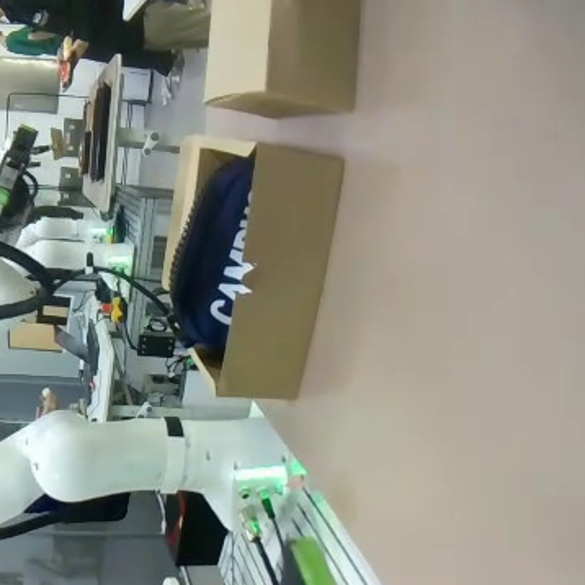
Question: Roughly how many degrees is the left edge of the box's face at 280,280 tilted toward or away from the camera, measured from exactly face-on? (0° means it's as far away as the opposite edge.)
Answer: 22° toward

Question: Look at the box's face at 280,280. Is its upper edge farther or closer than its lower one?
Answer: closer

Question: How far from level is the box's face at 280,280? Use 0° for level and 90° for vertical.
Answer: 89°

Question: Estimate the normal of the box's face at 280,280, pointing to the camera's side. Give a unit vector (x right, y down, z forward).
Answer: [0.38, 0.29, -0.88]

